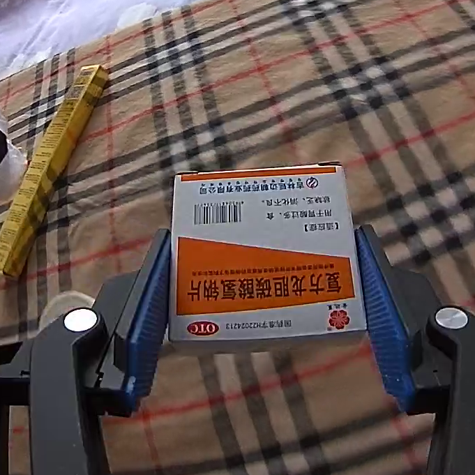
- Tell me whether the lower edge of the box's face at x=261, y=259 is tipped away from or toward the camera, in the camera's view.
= toward
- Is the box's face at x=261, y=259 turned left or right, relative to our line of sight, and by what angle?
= left by 6°
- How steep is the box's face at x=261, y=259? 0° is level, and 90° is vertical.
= 8°
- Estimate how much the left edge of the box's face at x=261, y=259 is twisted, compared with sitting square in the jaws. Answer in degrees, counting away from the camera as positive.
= 5
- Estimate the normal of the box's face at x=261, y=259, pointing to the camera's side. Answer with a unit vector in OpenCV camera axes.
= [-0.15, -0.33, -0.93]
